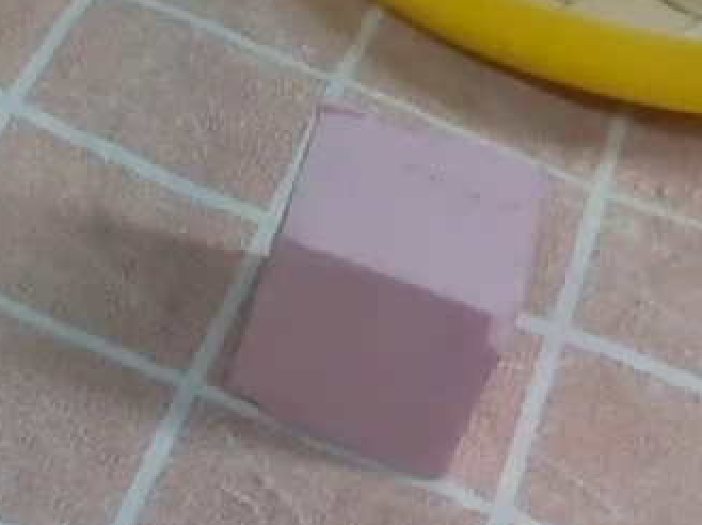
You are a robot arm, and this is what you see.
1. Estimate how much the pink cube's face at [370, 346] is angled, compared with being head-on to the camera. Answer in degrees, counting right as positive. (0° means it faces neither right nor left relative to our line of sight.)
-16
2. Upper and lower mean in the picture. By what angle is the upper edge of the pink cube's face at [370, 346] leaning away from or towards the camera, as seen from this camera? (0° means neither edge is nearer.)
41° towards
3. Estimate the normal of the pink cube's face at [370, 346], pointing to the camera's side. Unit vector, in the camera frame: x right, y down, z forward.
[-0.22, 0.61, -0.76]
